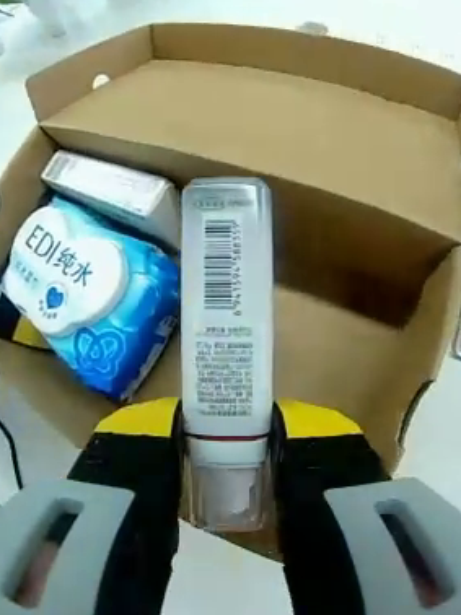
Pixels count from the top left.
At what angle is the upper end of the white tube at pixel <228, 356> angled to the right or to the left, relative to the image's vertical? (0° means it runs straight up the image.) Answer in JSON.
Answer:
{"direction": "none", "degrees": 0}
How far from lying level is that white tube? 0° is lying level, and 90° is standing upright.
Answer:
18 deg.
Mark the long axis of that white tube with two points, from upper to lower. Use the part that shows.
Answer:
<226, 179> and <228, 530>
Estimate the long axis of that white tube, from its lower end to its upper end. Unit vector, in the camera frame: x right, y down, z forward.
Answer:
[-0.01, -1.00, -0.07]
